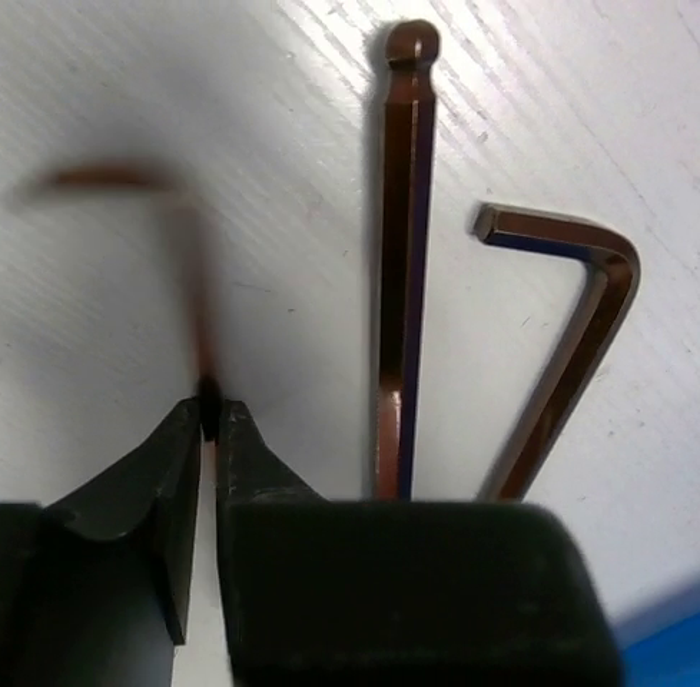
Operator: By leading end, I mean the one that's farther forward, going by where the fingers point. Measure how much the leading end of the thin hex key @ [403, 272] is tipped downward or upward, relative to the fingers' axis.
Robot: Upward by 71°.
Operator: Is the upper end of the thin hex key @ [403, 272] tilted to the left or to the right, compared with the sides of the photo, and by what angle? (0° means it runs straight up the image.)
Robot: To the right by 3°.
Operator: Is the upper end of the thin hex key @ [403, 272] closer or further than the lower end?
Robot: Closer.
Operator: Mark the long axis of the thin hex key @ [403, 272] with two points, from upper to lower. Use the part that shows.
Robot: [414, 21] and [391, 498]
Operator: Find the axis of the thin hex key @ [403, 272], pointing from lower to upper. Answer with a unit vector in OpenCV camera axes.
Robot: (0.00, -0.85, -0.52)
